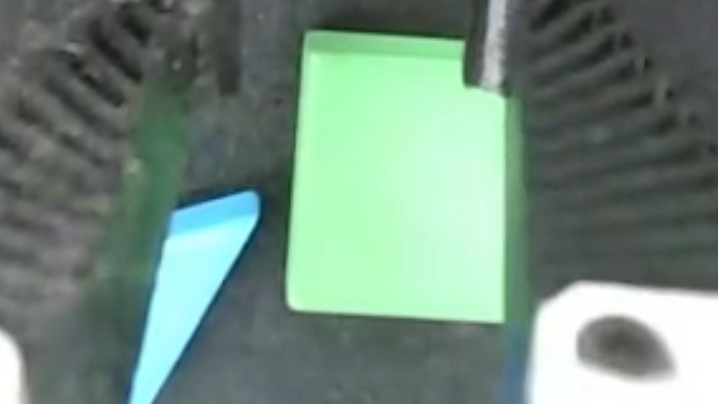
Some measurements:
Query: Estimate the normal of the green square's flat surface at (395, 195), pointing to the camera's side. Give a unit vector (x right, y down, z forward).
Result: (0.07, 0.45, -0.89)
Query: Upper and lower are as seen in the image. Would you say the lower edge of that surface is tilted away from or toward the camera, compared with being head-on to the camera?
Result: Away
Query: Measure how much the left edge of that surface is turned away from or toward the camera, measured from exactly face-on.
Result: Toward by 6°
